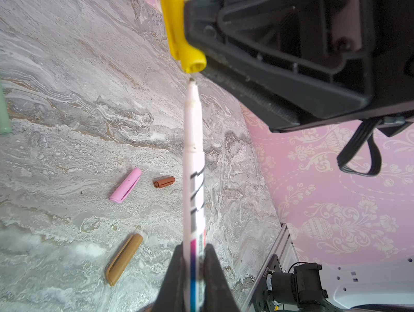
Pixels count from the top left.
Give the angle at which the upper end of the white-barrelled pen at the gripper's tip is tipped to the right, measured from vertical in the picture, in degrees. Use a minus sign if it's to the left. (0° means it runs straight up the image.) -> 0
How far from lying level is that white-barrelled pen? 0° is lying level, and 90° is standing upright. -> 17 deg
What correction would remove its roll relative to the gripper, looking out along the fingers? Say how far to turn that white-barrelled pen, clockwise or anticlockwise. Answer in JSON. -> {"turn": "none", "degrees": 0}
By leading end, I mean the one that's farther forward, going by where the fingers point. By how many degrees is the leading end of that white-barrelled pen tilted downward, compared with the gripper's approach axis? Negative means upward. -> -61
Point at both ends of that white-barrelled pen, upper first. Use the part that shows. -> (x=193, y=78) and (x=194, y=311)
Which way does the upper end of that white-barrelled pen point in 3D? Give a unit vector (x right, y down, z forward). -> (-0.01, -1.00, 0.03)
